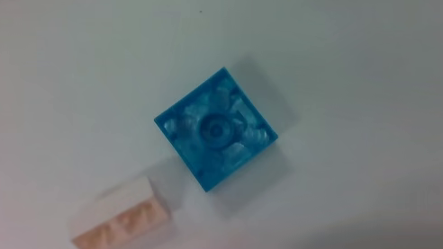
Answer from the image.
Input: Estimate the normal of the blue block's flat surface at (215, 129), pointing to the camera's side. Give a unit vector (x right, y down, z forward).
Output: (-0.02, -0.12, -0.99)
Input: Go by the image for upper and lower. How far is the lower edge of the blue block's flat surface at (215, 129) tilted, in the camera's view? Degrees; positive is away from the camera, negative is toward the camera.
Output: -6
